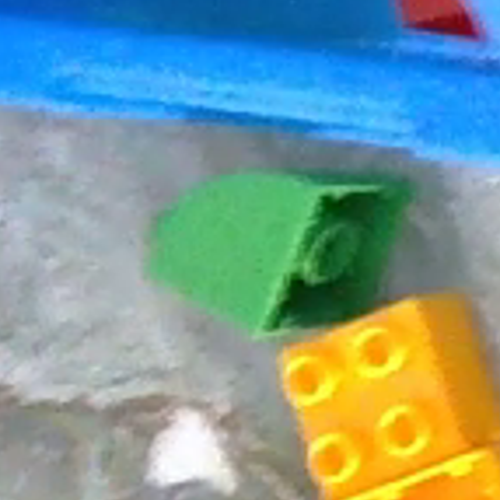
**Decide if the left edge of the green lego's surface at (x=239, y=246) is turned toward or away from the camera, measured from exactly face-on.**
Away from the camera

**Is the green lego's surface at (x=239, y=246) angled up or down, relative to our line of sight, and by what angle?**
3 deg down

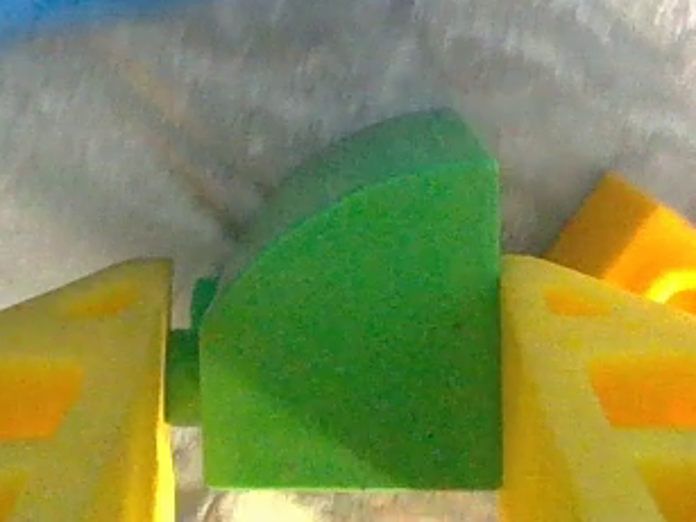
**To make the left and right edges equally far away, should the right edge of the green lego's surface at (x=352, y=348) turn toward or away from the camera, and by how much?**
0 deg

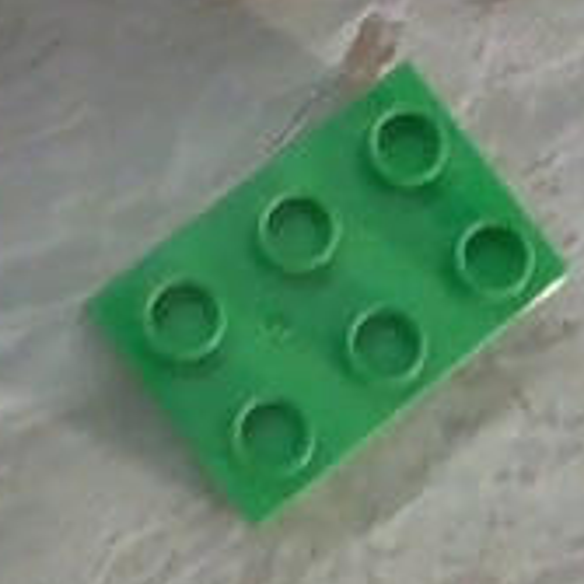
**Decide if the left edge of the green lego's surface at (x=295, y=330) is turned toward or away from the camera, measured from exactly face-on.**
Toward the camera

